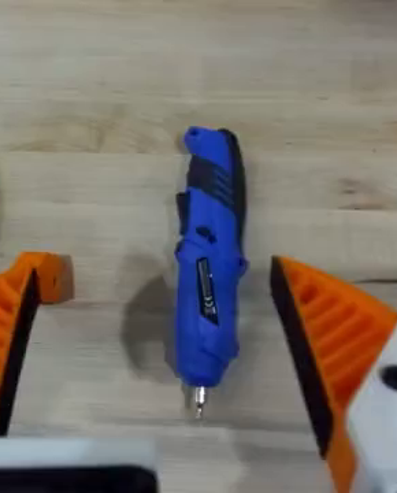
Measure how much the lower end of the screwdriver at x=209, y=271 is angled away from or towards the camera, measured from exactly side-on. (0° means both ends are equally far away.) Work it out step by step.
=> Ends: lower x=199, y=418; upper x=219, y=128
Axis, upper to lower (right, down, forward): x=-0.07, y=0.98, z=-0.17
Result: 7° towards
